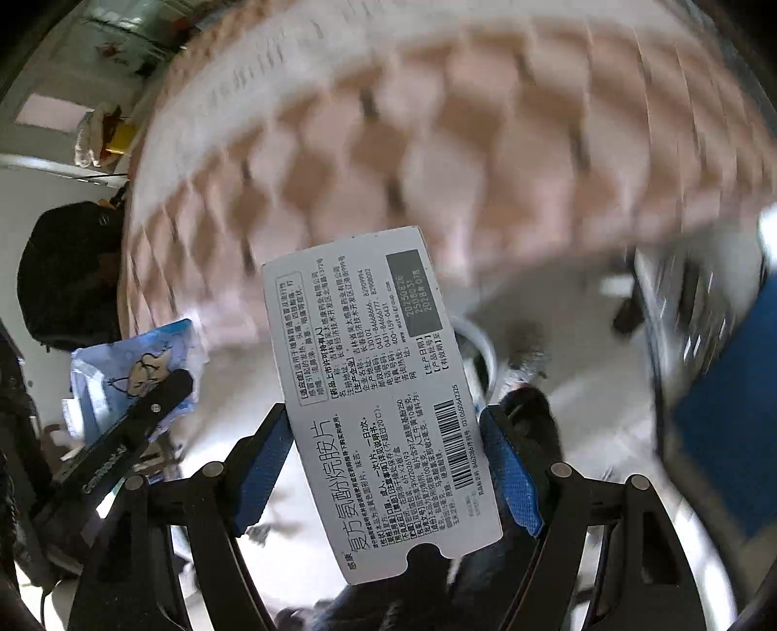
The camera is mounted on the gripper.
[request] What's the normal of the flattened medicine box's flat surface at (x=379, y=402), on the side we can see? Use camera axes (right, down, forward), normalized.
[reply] (0.05, -0.26, -0.97)
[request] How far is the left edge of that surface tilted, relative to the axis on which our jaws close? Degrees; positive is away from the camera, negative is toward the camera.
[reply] -2
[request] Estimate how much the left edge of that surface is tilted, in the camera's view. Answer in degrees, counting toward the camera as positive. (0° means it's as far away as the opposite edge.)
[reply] 1
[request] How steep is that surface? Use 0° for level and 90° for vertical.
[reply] 26 degrees
